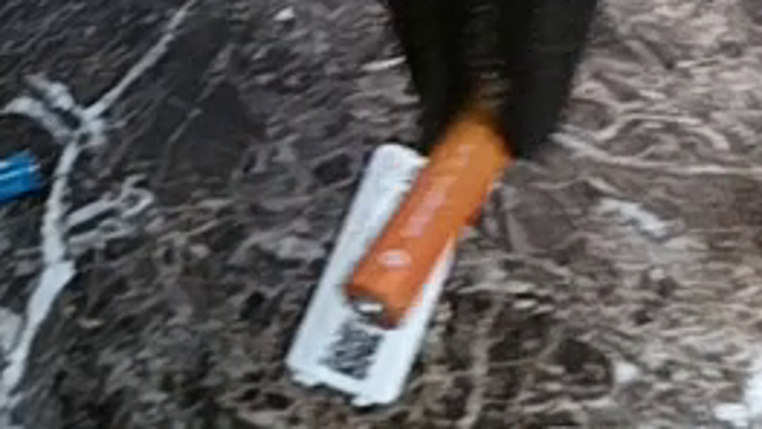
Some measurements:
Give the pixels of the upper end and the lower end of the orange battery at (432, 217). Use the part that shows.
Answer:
(496, 118) and (366, 315)
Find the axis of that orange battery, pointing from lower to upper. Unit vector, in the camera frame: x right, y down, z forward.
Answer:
x=0.50, y=-0.71, z=0.50
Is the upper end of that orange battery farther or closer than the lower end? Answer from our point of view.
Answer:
farther
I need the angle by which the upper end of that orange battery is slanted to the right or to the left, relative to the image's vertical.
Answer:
right by 33 degrees
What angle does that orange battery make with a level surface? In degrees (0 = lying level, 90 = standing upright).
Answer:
3 degrees
